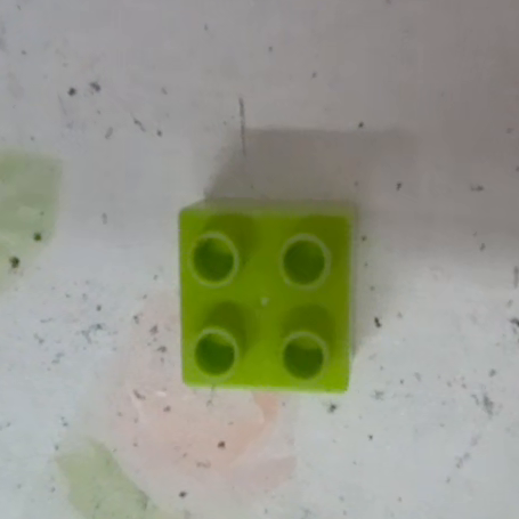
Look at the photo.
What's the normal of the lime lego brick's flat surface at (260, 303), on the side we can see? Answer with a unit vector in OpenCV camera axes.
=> x=-0.20, y=0.18, z=-0.96
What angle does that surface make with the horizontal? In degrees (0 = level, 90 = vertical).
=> 0 deg
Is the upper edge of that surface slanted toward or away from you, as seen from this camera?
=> toward me
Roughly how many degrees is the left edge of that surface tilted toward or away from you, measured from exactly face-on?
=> 12 deg away from me
